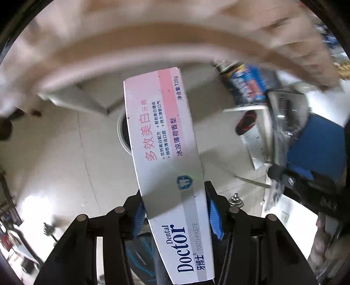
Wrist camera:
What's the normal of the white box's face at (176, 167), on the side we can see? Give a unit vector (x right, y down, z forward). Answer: x=-0.03, y=-0.05, z=-1.00
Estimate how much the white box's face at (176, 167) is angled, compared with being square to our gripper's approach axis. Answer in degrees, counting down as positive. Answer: -15
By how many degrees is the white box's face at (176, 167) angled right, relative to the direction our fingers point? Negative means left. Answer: -2
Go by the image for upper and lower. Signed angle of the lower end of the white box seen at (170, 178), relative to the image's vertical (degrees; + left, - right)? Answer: -11
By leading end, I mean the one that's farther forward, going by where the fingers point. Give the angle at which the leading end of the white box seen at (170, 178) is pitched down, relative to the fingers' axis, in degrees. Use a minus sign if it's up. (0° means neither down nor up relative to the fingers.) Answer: -75
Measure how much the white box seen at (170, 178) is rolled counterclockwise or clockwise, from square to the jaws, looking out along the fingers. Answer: Counterclockwise by 11°
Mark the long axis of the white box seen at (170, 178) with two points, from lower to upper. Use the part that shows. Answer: (192, 283) and (152, 70)
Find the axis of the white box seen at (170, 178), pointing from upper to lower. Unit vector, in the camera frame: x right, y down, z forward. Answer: x=0.17, y=0.98, z=-0.05
